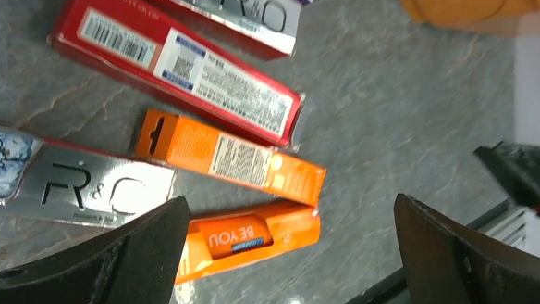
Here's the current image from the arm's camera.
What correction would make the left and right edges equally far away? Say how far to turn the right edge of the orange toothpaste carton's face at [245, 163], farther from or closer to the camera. Turn it closer to the camera by 31 degrees.
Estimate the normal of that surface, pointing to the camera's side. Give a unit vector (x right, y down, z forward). (0.56, 0.05, -0.83)
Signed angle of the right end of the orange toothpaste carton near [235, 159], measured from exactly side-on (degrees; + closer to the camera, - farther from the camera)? -30
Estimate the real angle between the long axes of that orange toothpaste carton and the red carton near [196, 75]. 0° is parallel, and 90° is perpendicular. 2 degrees.
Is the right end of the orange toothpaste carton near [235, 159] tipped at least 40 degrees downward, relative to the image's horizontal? No.
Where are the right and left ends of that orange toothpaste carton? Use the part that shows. [321, 190] and [142, 126]
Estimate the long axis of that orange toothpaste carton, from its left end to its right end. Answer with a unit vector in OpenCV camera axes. (0.78, 0.31, 0.54)
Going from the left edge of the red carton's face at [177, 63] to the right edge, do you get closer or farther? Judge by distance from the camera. Farther.
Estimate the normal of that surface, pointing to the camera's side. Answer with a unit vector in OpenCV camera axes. (0.57, 0.06, -0.82)
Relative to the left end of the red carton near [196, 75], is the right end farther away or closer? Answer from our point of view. Farther away.
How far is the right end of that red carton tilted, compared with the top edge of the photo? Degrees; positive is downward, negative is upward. 28
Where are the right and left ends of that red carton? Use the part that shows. [304, 131] and [64, 6]
